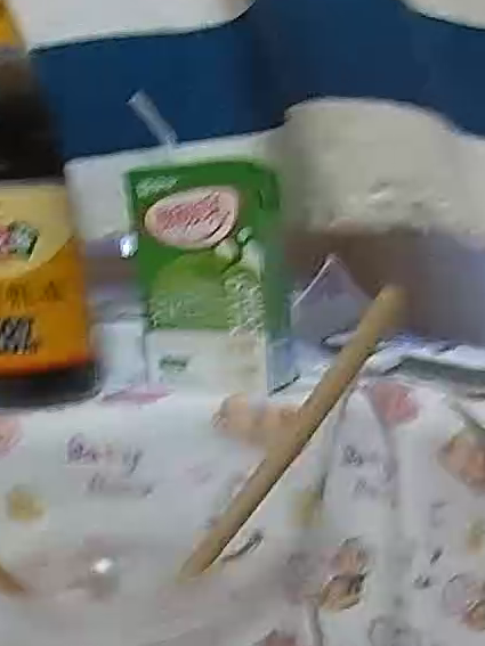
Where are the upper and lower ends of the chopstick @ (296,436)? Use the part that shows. (399,289) and (183,581)
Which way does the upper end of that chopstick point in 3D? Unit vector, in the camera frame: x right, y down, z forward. [0.57, -0.82, 0.01]
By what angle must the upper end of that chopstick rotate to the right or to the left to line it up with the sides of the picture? turn it left by 36 degrees
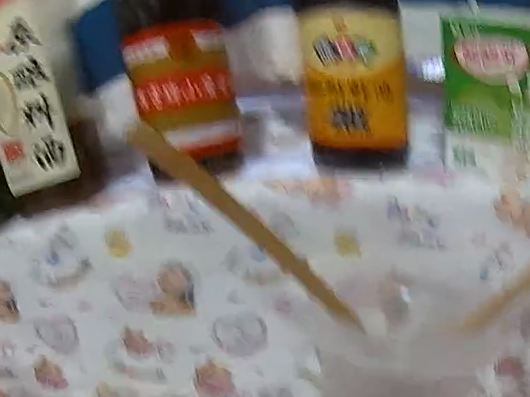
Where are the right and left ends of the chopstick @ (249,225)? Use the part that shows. (361,333) and (130,128)
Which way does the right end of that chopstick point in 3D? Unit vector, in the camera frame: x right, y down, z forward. [0.63, 0.64, 0.44]
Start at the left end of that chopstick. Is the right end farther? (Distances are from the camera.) yes
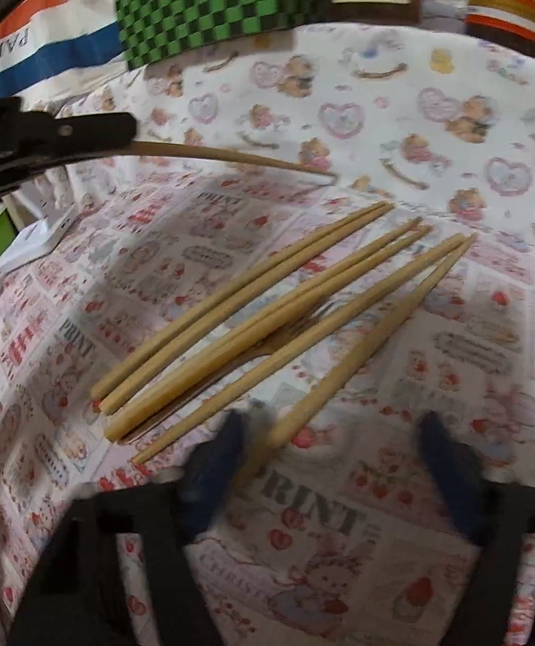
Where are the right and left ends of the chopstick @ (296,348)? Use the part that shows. (462,235) and (133,462)
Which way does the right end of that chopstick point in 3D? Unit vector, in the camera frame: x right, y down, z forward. [0.82, -0.52, 0.22]
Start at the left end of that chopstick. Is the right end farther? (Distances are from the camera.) yes
